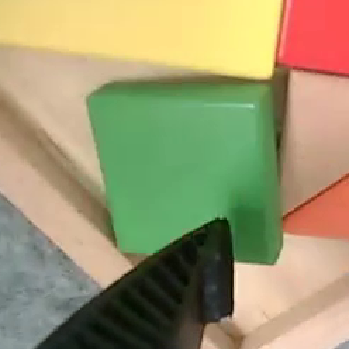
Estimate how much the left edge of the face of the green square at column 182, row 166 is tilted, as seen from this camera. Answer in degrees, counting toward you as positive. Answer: -22
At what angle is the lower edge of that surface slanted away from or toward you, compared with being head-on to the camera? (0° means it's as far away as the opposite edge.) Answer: Away from me by 27°
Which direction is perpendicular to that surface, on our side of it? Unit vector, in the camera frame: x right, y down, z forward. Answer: x=-0.35, y=0.43, z=-0.83
